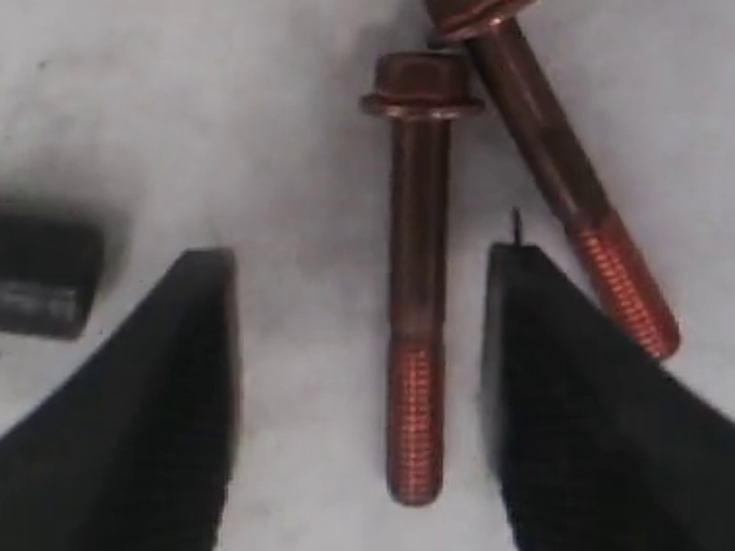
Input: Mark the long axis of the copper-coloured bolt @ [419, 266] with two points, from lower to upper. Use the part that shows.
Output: [412, 505] and [426, 53]
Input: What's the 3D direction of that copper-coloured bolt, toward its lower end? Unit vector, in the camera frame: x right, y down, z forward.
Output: x=-0.03, y=0.97, z=0.25
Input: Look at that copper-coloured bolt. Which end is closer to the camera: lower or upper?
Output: upper
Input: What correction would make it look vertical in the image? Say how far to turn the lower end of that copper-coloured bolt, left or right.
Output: turn it right by 2 degrees
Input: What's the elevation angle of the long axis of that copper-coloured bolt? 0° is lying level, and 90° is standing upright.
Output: 5 degrees
